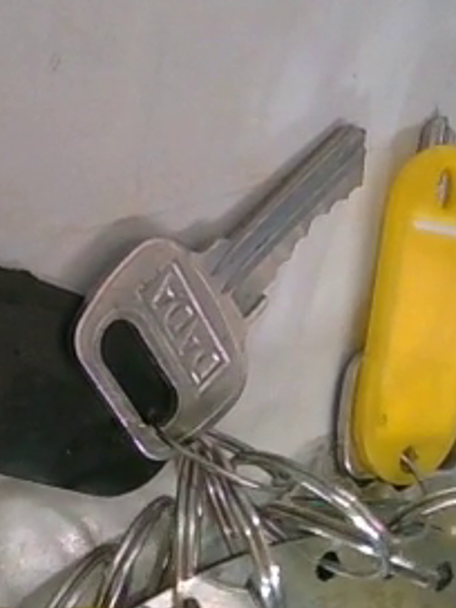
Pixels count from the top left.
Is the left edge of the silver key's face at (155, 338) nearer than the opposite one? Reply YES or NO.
YES

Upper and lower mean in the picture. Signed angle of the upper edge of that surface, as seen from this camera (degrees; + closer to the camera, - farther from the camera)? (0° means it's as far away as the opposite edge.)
-3

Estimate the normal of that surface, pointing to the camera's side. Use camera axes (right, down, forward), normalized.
x=0.72, y=-0.07, z=-0.69

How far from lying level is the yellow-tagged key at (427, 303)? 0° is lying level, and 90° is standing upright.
2°

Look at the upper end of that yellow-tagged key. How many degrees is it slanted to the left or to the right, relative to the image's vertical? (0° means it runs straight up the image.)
8° right

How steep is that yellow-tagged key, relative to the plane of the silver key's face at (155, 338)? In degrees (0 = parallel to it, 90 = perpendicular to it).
10°

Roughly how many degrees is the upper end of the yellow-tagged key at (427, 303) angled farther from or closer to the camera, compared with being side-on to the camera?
1° farther

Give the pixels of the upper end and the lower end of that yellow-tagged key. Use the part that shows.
(454, 115) and (399, 485)

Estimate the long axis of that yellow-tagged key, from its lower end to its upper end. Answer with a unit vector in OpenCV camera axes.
x=0.13, y=-0.99, z=0.00

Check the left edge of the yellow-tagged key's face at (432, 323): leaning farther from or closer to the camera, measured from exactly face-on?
closer

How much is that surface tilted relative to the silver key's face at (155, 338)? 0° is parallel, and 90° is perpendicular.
12°

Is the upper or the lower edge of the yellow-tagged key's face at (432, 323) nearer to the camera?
upper

